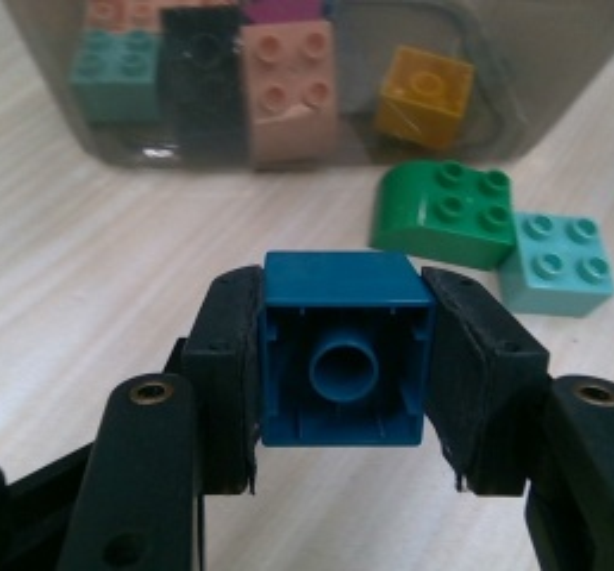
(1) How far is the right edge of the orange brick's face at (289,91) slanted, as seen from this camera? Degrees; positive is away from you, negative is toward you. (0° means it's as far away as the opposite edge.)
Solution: 5
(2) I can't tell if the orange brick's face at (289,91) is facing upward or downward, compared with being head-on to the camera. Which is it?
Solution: Down.
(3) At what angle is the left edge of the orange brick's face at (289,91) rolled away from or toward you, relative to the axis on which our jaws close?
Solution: Toward by 4°.
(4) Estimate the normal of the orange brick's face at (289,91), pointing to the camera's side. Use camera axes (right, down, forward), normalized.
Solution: [0.08, 0.90, -0.42]
